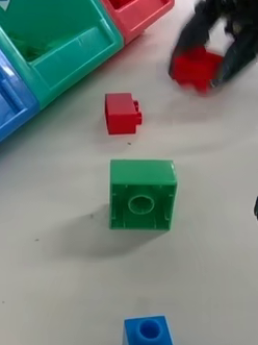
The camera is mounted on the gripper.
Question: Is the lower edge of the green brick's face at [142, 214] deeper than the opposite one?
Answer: yes

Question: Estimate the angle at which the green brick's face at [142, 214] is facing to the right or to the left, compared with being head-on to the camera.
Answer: right by 2°

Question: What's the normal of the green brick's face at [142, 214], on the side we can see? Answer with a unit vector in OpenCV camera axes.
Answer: x=0.00, y=0.59, z=-0.81

